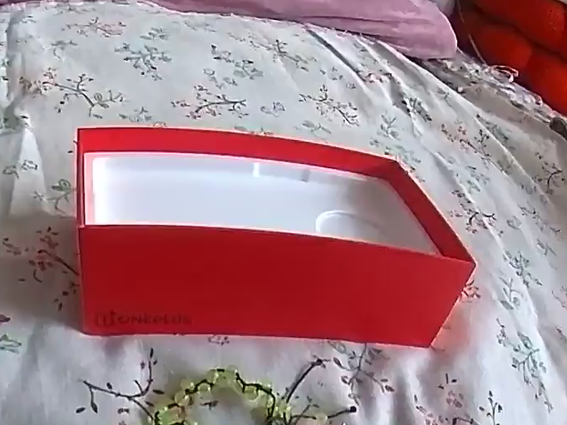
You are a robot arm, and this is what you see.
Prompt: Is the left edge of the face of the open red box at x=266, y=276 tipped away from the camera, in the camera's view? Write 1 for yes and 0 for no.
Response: 0

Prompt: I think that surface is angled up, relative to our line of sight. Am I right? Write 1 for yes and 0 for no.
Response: 0

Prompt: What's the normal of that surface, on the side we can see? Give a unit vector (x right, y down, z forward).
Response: [0.27, 0.54, -0.80]

